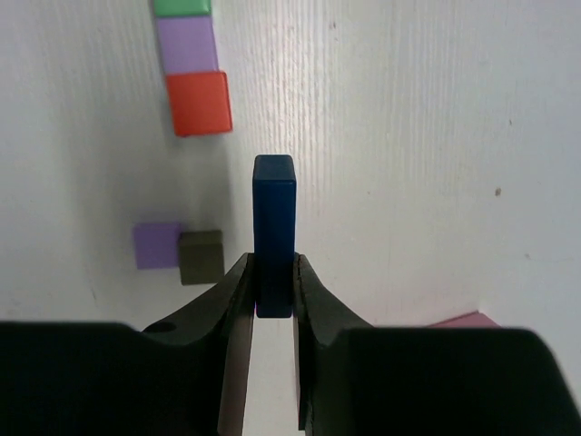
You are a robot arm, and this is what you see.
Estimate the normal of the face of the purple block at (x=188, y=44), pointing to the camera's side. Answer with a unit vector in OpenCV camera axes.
x=0.16, y=0.27, z=-0.95
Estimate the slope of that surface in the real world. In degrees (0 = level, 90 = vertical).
2°
